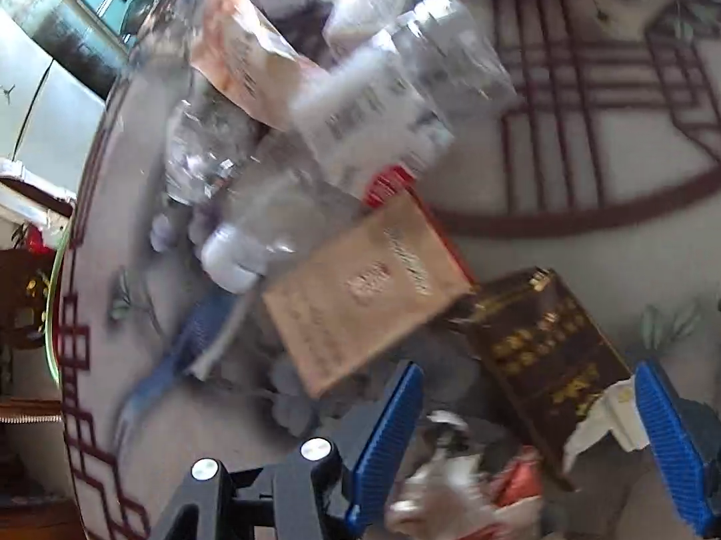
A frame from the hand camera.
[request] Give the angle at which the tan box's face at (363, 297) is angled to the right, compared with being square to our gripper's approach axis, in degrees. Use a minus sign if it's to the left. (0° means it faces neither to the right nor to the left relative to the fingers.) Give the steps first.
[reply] Normal (right, down, forward): (-0.42, -0.22, -0.88)
Fingers: (0.39, -0.28, 0.88)
Result: -2
